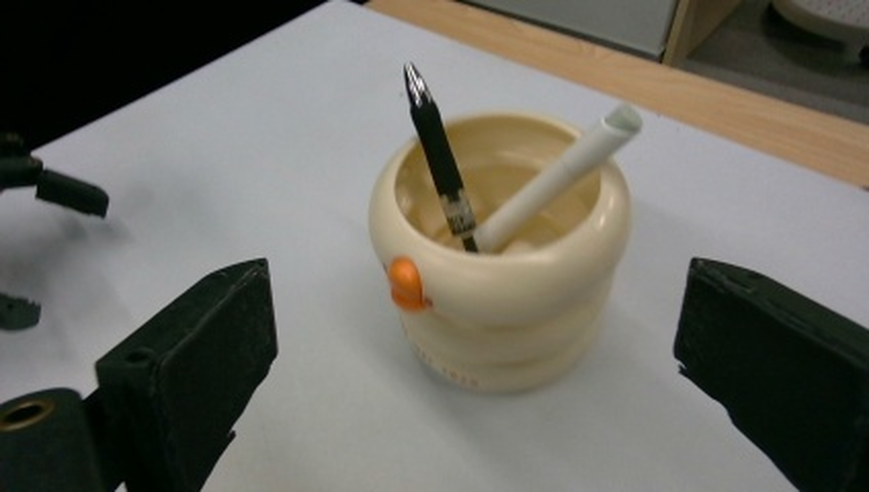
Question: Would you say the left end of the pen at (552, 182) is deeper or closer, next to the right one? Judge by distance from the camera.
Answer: deeper

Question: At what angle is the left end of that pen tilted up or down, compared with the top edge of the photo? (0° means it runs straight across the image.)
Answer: 39 degrees down

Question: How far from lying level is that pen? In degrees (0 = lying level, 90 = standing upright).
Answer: 46 degrees

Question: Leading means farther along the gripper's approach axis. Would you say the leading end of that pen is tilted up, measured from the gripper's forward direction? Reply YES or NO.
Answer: NO

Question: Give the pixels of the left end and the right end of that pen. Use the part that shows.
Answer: (475, 243) and (638, 113)

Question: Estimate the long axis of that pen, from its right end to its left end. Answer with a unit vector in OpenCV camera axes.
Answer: [-0.61, 0.53, 0.59]

